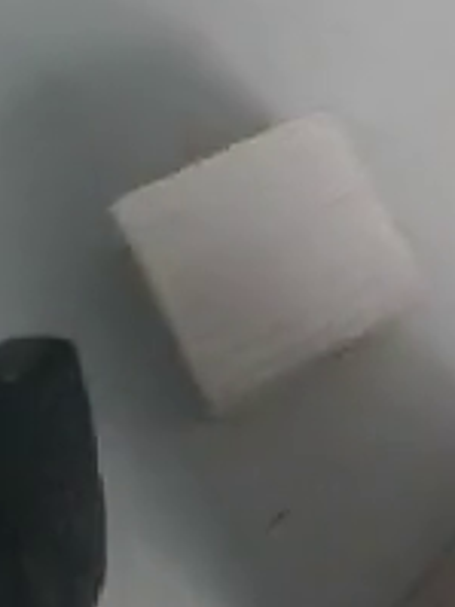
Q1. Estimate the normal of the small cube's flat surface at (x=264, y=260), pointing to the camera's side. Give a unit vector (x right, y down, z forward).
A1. [0.02, -0.14, -0.99]

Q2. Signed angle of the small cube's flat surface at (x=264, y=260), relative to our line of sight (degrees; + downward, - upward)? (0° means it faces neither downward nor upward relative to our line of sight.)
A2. -10

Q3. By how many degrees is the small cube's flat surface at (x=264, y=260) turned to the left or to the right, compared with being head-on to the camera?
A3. 2 degrees to the right

